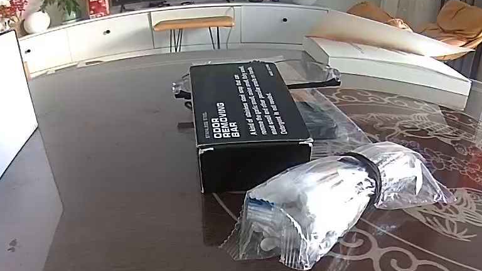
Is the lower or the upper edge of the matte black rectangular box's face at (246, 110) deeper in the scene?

Upper

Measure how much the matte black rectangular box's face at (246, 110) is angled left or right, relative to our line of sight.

Right by 1 degree

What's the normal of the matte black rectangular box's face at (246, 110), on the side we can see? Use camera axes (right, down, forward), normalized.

x=-0.01, y=-0.83, z=-0.56

